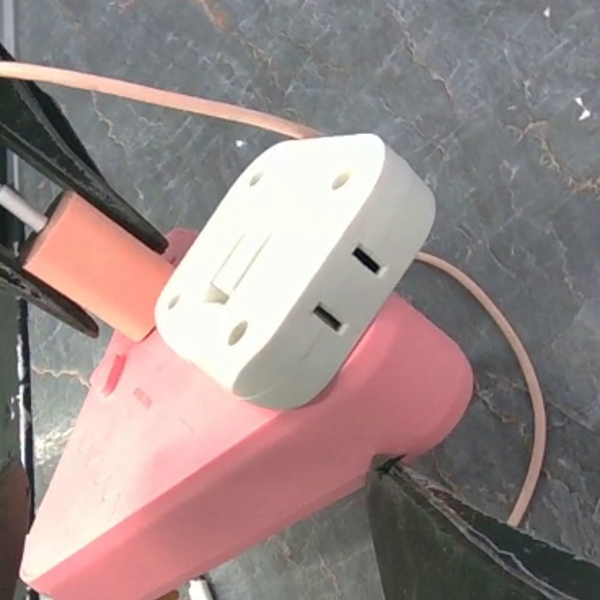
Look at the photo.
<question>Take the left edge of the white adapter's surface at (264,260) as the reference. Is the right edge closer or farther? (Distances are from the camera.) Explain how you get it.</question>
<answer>Normal (right, down, forward): x=-0.70, y=-0.52, z=-0.50
Result: closer</answer>
